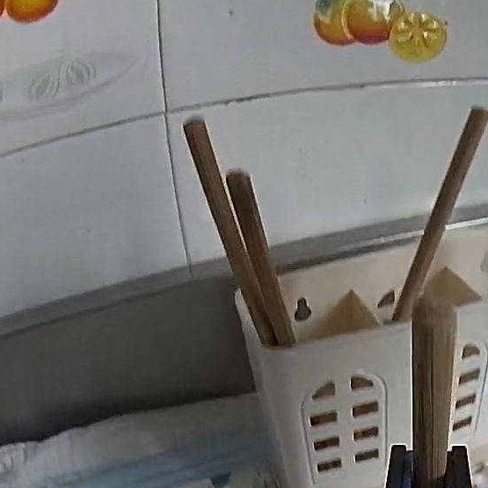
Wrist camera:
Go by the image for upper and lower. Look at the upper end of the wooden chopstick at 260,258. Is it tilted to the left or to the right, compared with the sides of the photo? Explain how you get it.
Ends: upper 235,169; lower 287,346
Result: left
